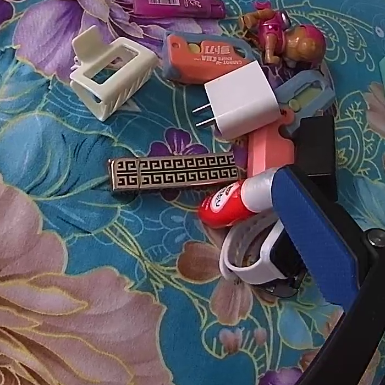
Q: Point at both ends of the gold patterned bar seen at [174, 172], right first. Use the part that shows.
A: [239, 167] and [108, 175]
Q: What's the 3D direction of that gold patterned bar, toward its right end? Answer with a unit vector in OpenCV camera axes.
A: (0.94, -0.07, 0.34)
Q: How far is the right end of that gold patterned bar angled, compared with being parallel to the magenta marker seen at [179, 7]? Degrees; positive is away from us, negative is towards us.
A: 4
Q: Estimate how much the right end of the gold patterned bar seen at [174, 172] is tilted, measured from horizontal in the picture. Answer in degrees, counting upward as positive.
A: 3
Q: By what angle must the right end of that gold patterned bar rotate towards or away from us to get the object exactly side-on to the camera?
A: turn it towards us by 18 deg
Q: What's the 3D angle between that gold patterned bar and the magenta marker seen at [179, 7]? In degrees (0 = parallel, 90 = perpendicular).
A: 4 deg
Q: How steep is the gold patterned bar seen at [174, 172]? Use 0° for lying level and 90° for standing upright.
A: 2 deg
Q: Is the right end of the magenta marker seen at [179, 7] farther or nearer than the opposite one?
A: farther
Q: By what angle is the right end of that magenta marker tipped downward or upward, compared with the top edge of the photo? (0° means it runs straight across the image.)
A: down by 3 deg
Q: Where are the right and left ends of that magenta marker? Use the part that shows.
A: [226, 10] and [133, 5]
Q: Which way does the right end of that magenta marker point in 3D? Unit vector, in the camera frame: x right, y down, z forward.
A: (0.96, -0.06, 0.28)
